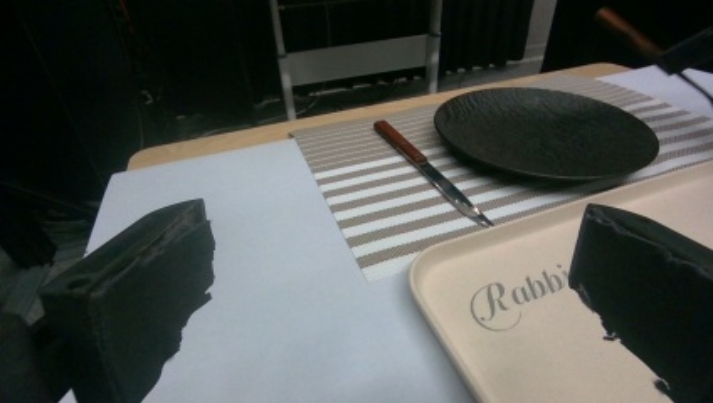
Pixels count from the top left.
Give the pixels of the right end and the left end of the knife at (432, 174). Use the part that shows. (488, 228) and (377, 121)
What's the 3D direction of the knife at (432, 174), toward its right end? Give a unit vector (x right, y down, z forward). [0.40, 0.58, -0.71]
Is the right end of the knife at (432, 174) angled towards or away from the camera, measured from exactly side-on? towards the camera
